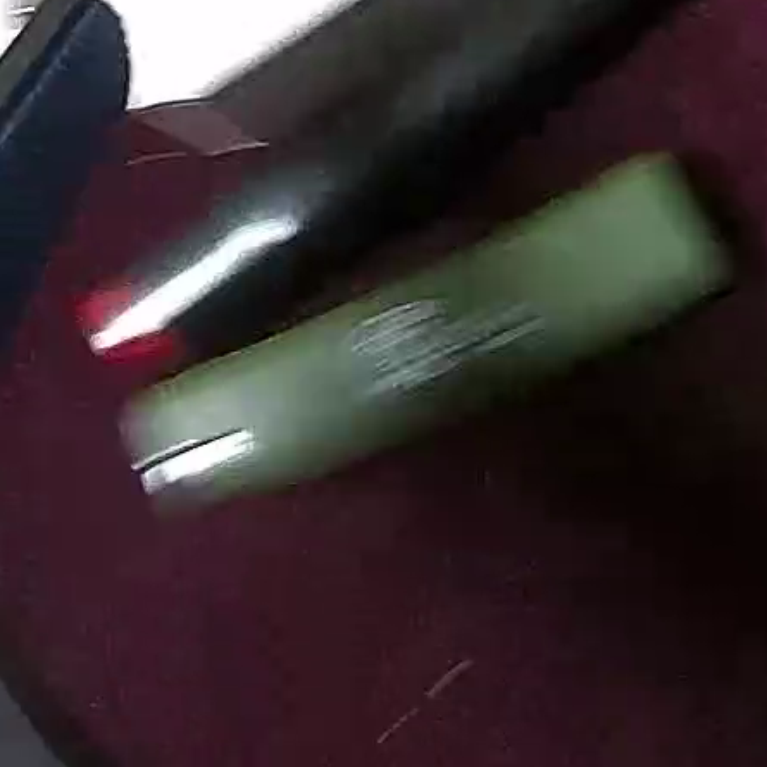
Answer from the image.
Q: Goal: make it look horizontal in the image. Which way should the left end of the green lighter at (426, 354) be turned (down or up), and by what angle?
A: turn it 24° up
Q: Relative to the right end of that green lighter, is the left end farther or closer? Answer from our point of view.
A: farther
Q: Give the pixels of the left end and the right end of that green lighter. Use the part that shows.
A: (134, 464) and (707, 213)
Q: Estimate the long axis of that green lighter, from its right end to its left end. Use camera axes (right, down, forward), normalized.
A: (-0.85, 0.40, 0.34)
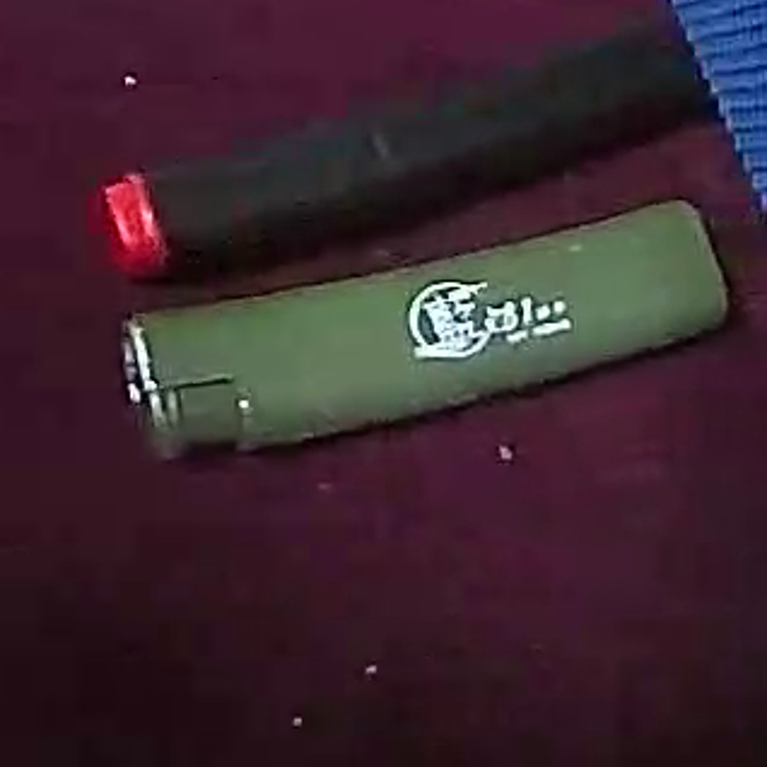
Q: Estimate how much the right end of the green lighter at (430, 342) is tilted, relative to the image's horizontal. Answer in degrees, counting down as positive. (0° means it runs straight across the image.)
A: -13
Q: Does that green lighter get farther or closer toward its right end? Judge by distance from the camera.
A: farther
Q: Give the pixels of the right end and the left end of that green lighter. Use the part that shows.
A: (722, 258) and (131, 399)
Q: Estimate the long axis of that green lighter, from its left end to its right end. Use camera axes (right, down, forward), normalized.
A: (0.93, -0.21, 0.29)
